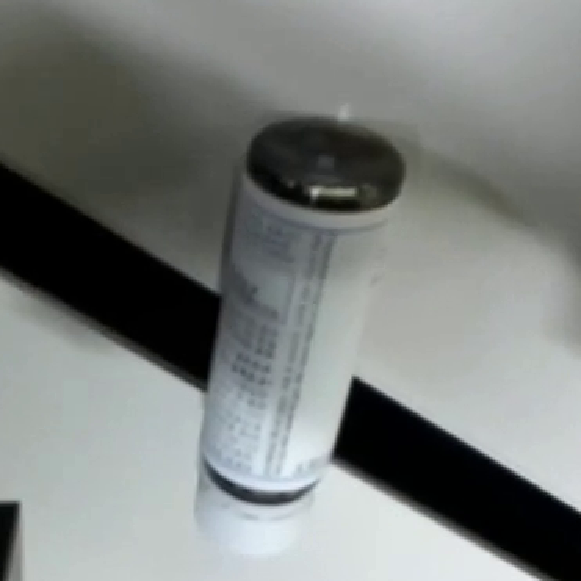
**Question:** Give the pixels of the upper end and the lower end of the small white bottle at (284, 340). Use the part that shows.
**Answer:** (330, 118) and (240, 553)

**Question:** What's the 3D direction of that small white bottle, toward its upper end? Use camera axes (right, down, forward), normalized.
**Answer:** (0.16, -0.80, -0.58)

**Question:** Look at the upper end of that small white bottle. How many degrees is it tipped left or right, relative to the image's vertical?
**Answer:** right by 12°

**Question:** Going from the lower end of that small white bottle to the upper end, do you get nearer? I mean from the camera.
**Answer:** yes

